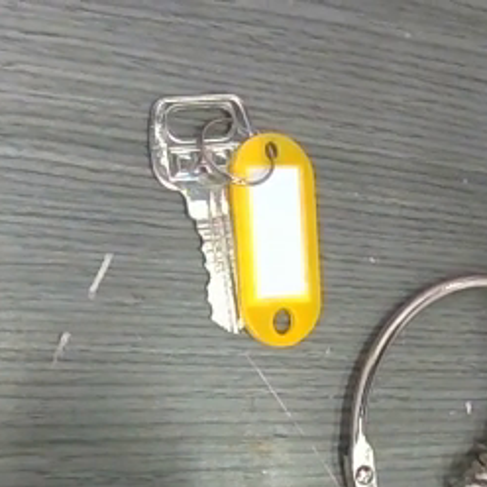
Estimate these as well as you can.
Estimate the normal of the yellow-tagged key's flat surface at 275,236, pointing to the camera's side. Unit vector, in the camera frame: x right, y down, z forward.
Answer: (0.43, -0.08, -0.90)
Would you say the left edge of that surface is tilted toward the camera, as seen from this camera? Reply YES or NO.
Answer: YES
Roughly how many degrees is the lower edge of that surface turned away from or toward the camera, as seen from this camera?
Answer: Toward by 6 deg
